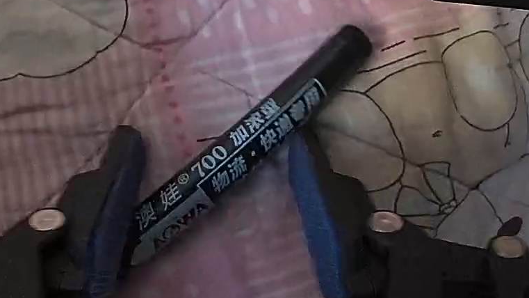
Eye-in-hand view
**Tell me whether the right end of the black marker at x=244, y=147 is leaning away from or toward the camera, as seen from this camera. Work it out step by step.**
Ends: right x=363, y=33; left x=118, y=252
Axis, left to right (right, down, forward): [0.70, -0.66, 0.27]
Result: away from the camera

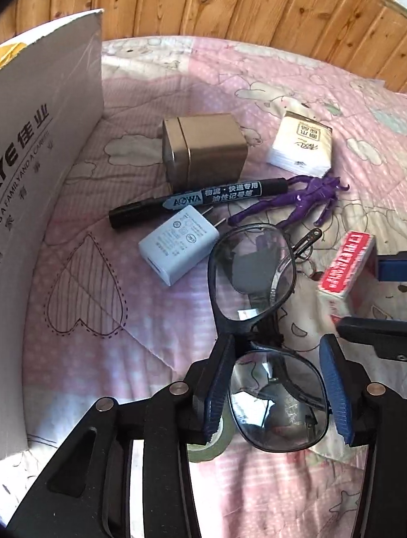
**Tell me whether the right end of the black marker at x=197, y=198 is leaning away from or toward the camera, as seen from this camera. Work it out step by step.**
Ends: right x=287, y=184; left x=109, y=219
Axis, left to right (right, down, forward): [0.95, -0.26, 0.17]
Result: away from the camera

